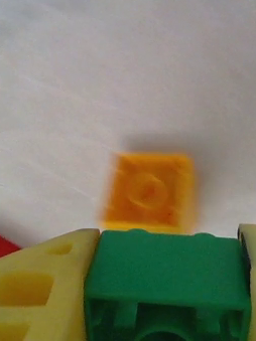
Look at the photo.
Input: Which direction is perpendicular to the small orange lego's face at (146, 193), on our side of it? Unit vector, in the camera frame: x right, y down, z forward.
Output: x=-0.30, y=-0.52, z=-0.80
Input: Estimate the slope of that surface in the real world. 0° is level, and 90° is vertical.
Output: 49 degrees
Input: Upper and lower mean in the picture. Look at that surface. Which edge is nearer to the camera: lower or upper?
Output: lower
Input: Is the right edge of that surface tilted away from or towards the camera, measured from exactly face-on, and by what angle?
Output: towards by 17 degrees
